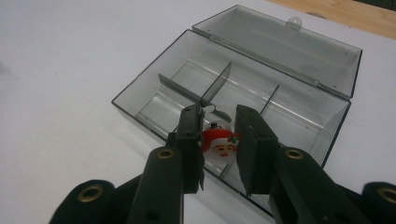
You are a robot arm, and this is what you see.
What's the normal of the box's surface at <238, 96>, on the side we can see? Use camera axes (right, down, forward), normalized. x=-0.06, y=-0.50, z=-0.87
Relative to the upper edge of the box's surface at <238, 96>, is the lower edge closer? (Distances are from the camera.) Yep.
